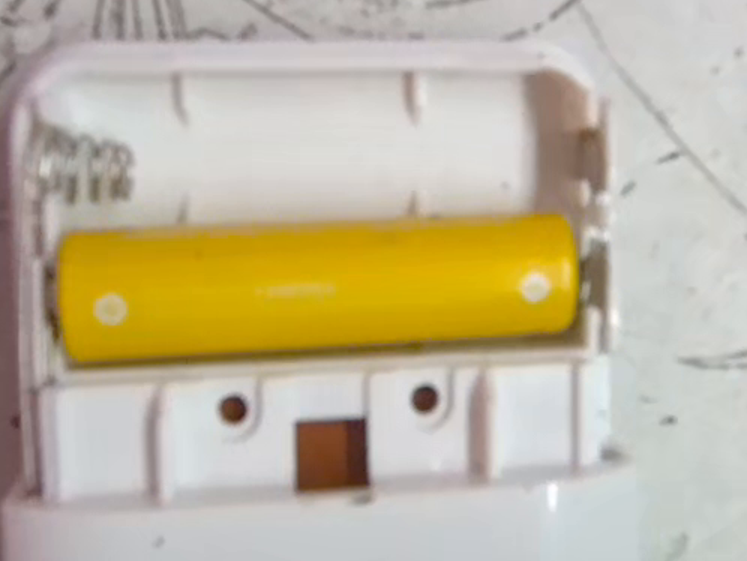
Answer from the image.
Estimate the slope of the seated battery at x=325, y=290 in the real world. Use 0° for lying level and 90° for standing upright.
1°
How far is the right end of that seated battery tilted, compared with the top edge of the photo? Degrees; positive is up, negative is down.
4
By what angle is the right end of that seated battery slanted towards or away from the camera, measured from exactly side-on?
away from the camera by 2°
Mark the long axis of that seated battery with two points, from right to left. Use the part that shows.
x=581, y=273 and x=53, y=309
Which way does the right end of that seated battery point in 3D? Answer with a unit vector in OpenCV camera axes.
[0.99, -0.06, 0.09]
